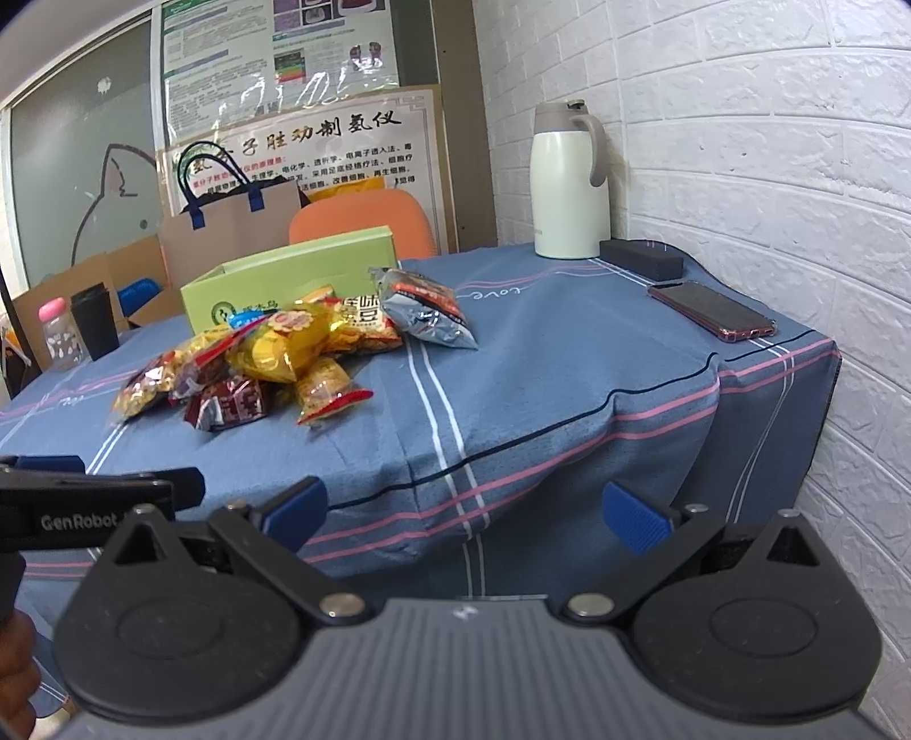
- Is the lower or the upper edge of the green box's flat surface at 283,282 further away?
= the lower edge
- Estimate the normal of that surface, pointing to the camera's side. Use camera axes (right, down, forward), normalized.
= (0.17, 0.38, -0.91)
